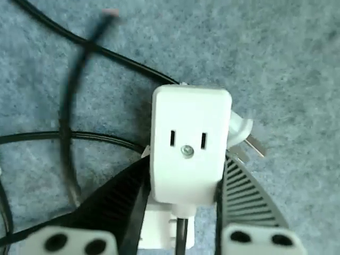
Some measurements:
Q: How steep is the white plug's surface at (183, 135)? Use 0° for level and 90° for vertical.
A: 10 degrees
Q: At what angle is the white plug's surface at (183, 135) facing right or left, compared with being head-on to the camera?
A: left by 5 degrees
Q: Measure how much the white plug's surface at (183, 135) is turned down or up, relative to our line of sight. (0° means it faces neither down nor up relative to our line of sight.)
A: down by 18 degrees
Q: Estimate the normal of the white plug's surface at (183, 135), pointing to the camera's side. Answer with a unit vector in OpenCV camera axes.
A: [-0.14, 0.28, -0.95]
